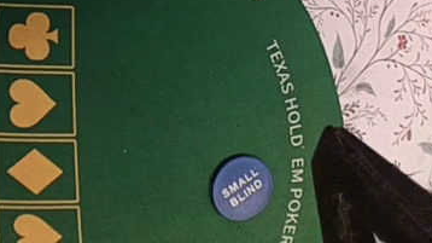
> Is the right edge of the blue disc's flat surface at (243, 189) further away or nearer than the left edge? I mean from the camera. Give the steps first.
Normal (right, down, forward): (0.41, 0.01, -0.91)
Result: Further away.
